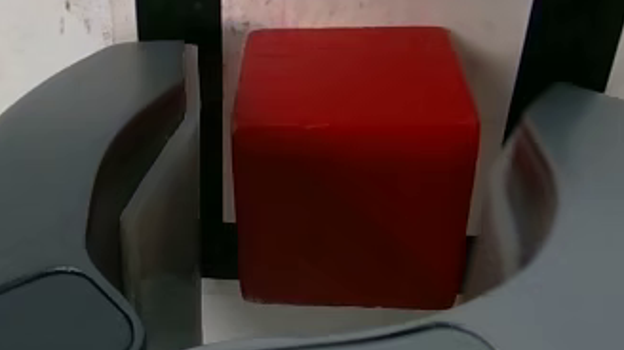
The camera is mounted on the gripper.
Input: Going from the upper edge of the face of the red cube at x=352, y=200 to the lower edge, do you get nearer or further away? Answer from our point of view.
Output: Further away
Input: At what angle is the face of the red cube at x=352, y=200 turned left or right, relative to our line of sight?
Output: Right by 3 degrees
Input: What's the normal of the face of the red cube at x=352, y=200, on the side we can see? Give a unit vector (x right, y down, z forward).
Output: x=0.00, y=0.48, z=-0.87
